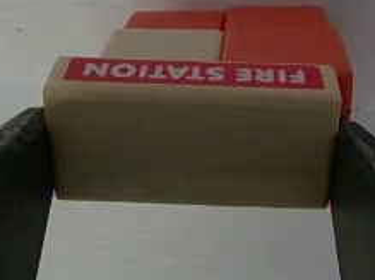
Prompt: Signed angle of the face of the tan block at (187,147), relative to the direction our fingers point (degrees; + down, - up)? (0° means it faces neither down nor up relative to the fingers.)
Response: -25

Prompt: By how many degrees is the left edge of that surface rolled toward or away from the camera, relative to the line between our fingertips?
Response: 2 deg away

